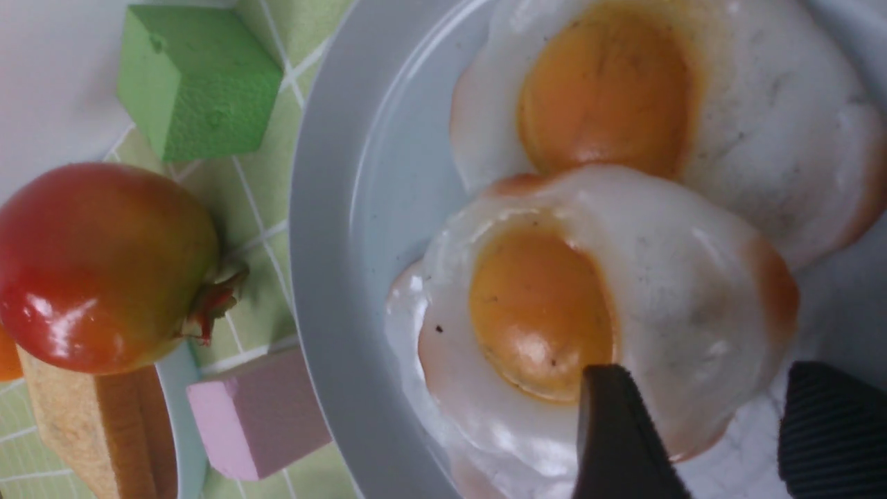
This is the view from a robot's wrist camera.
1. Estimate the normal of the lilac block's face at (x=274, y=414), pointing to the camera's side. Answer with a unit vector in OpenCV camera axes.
(0.69, -0.19, -0.70)
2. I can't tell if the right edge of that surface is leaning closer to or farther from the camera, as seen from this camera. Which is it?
farther
